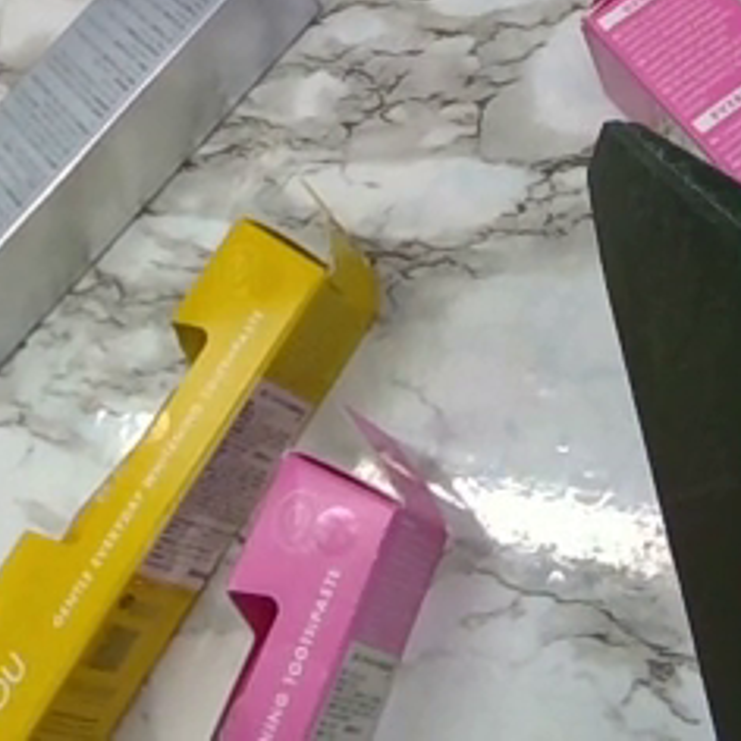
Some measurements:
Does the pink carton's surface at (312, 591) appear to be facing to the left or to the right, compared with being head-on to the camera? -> To the left
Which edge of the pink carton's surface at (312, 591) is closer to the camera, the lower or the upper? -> The lower edge
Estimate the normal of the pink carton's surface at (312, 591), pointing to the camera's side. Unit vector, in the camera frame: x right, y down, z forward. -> x=-0.35, y=-0.27, z=-0.90
